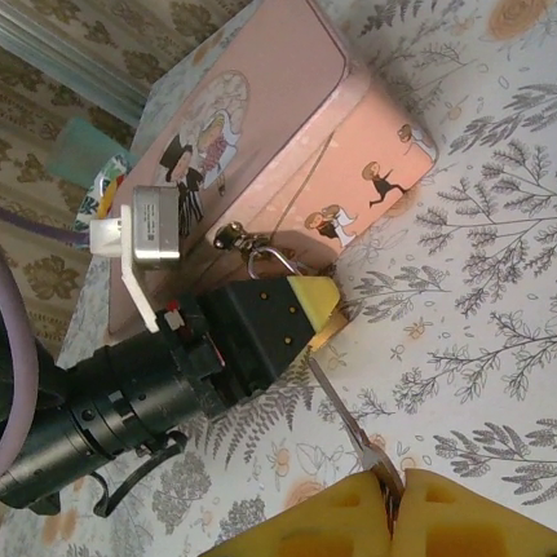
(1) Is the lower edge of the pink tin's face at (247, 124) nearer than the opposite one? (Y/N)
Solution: Y
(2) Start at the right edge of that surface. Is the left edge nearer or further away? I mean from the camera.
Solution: Further away.
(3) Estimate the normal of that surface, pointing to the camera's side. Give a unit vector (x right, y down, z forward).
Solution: (-0.75, -0.37, -0.55)
